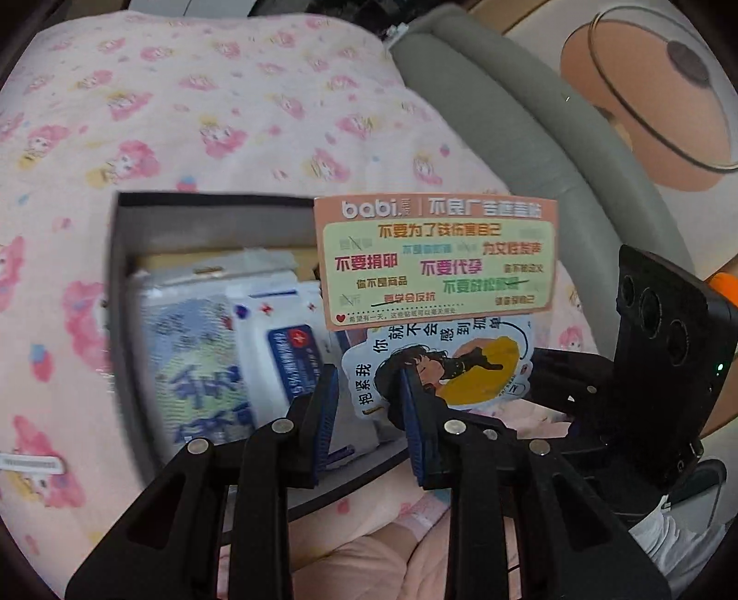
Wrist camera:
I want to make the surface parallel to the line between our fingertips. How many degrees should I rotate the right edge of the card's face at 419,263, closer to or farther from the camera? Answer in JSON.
{"turn": "closer", "degrees": 8}
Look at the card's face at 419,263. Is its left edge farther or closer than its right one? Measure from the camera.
closer
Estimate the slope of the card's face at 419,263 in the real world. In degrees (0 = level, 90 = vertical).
47 degrees
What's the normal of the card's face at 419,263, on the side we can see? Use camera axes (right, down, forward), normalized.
(0.16, 0.25, -0.96)
